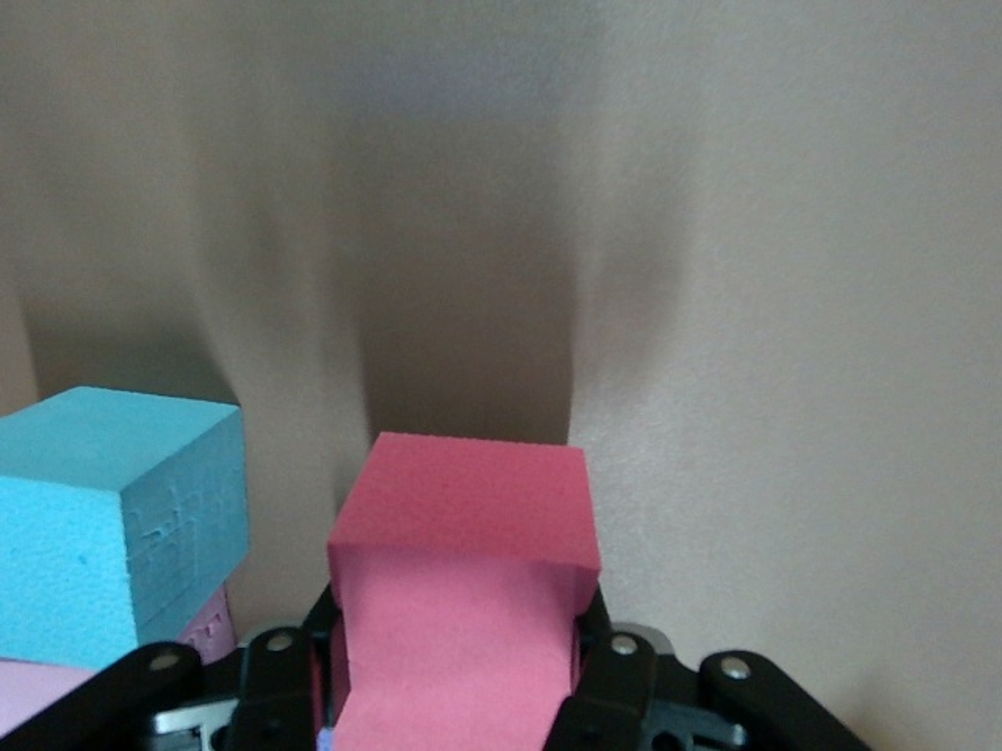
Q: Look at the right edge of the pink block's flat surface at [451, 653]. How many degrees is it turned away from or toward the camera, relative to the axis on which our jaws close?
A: 2° toward the camera
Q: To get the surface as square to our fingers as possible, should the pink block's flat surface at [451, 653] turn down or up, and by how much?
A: turn it 14° up
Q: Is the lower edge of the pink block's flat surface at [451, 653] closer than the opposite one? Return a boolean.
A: false
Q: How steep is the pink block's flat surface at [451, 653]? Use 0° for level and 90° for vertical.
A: 3°
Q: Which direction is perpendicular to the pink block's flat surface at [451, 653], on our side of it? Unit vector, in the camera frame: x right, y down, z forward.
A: [-0.04, 0.31, -0.95]
